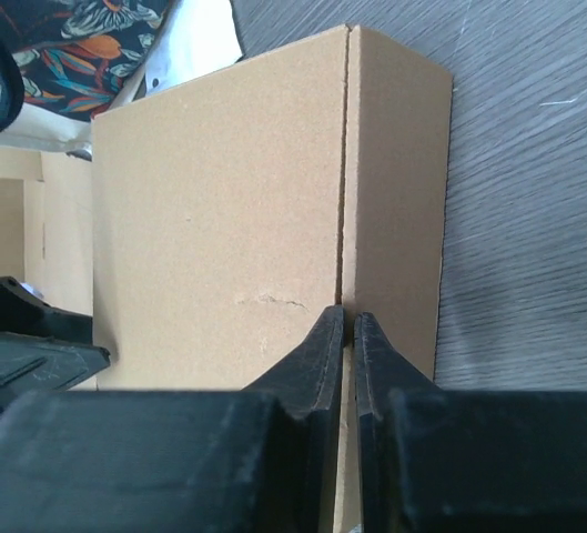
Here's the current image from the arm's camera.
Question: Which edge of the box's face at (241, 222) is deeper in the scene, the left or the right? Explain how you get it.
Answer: Normal (right, down, forward): (-0.75, 0.06, -0.66)
Result: left

